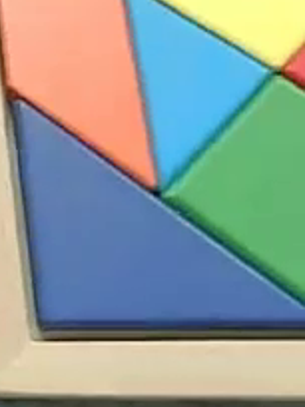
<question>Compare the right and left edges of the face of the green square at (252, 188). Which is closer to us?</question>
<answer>Left.</answer>
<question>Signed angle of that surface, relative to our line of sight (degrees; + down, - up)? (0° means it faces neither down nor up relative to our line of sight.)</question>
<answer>-19</answer>
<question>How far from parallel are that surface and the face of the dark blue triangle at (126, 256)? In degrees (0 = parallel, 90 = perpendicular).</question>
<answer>2 degrees.</answer>
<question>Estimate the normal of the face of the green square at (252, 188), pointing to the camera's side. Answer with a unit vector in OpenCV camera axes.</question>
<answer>x=0.21, y=-0.30, z=-0.93</answer>
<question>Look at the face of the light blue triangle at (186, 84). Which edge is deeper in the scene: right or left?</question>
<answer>Right.</answer>
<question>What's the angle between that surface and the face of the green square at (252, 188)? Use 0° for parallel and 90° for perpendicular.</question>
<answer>1 degree.</answer>
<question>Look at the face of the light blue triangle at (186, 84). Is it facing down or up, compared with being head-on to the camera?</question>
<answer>Up.</answer>
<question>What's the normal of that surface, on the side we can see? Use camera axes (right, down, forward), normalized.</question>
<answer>x=0.20, y=-0.30, z=-0.93</answer>
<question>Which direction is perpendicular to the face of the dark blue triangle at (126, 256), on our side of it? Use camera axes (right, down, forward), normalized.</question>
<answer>x=0.18, y=-0.29, z=-0.94</answer>
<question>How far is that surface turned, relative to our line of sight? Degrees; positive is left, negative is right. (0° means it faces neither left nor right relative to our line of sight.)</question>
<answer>-9</answer>
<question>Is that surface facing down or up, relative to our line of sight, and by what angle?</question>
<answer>Up by 14 degrees.</answer>
